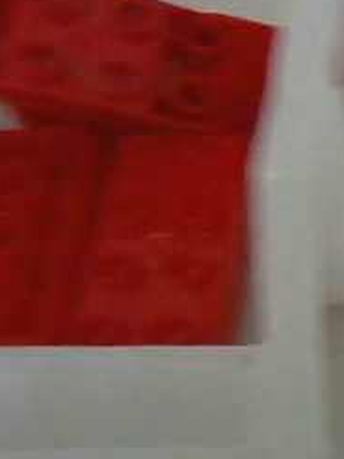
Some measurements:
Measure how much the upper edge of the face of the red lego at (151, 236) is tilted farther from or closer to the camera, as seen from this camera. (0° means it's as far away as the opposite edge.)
23 deg farther
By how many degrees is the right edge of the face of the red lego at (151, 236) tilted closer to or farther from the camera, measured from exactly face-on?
20 deg closer
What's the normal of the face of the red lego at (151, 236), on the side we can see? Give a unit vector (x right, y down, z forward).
[-0.31, -0.37, -0.88]
